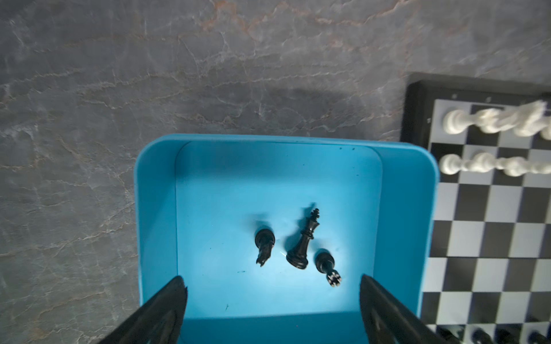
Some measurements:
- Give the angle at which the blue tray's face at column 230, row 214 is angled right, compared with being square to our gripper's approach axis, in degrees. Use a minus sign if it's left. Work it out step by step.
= Normal (right, down, forward): [0.08, 0.10, -0.99]
Fingers: [-0.02, -0.43, 0.90]
Result: 4
